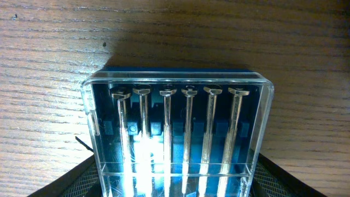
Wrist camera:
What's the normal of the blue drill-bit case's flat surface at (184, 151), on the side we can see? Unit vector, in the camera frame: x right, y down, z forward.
[0.00, 0.24, -0.97]
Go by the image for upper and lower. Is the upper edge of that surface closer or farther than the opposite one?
closer
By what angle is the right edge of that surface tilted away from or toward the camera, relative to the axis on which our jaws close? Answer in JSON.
{"direction": "none", "degrees": 0}
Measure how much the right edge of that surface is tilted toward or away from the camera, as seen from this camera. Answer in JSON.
{"direction": "away", "degrees": 3}
